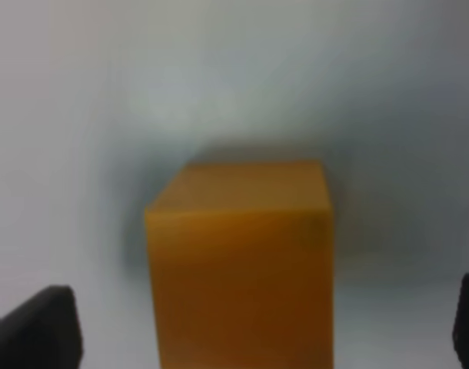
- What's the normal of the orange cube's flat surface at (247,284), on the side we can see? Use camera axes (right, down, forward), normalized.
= (-0.08, 0.26, -0.96)
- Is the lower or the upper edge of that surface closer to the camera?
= Upper
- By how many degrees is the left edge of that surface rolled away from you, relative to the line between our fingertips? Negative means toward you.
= 5
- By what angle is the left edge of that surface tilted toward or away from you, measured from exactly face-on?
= 3 deg away
